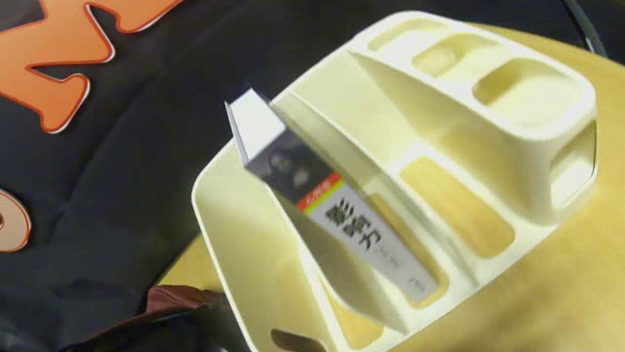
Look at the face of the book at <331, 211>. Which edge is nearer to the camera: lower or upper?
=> upper
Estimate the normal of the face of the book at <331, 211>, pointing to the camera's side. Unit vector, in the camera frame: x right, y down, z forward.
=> [0.31, 0.47, -0.83]
